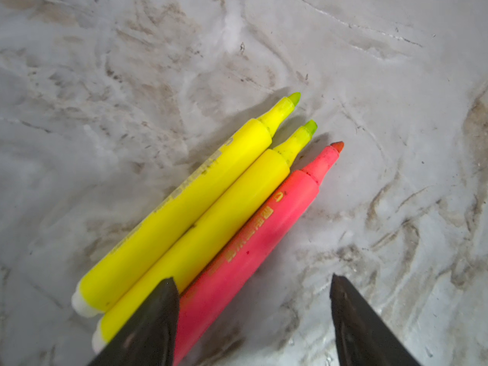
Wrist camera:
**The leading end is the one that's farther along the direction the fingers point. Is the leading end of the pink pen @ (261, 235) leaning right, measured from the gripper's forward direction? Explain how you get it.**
Ends: upper (340, 140); lower (163, 351)
Axis, lower to upper (right, down, forward): [0.70, -0.70, 0.13]
Fingers: [0.03, -0.56, 0.83]
Result: Yes.

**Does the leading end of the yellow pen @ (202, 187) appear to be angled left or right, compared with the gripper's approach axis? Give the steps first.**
Ends: right (298, 92); left (77, 312)
Axis, left to right (right, down, forward): [0.71, -0.69, 0.15]
Fingers: [0.03, -0.56, 0.83]
Result: Right.

